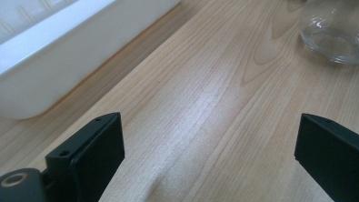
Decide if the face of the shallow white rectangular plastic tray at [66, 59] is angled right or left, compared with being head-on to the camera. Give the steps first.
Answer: Normal (right, down, forward): (0.81, 0.52, -0.26)
Result: right
